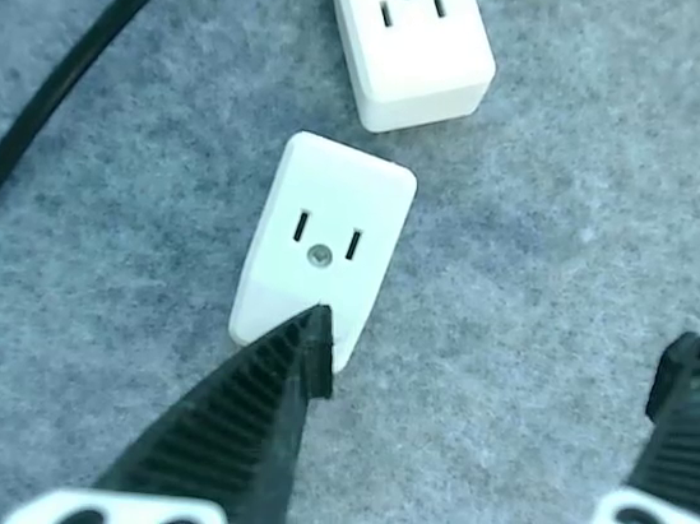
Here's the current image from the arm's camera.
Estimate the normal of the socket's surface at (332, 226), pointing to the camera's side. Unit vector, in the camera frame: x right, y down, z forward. x=0.03, y=0.09, z=-1.00
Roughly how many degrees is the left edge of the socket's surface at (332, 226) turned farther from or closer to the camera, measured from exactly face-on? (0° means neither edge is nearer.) 0 deg
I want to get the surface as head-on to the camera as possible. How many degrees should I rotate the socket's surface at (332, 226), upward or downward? turn it upward by 1 deg
